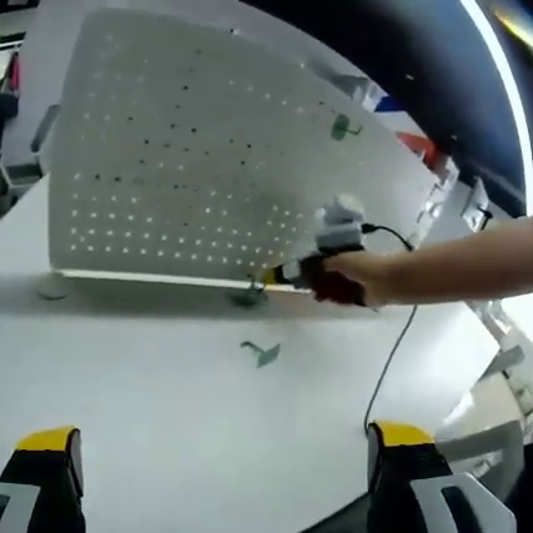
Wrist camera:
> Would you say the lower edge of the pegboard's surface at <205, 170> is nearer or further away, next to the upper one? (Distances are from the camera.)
further away
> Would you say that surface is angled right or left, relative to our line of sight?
right
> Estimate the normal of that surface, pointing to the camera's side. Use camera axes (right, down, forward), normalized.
(0.41, 0.57, -0.71)
